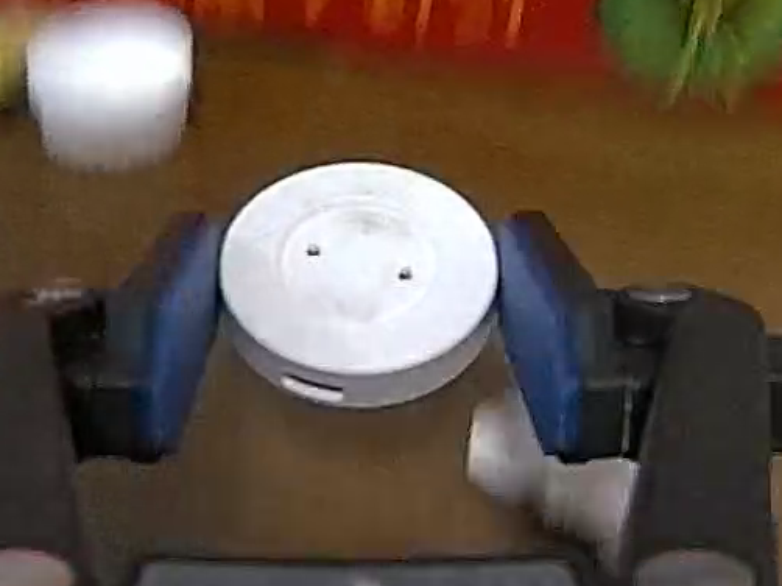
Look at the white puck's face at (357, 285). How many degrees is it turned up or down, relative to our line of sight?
Up by 26°.
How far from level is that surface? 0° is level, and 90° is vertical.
24°.
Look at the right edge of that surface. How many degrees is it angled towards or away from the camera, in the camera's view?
0°.
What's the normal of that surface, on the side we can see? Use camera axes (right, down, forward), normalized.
x=0.03, y=-0.43, z=-0.90
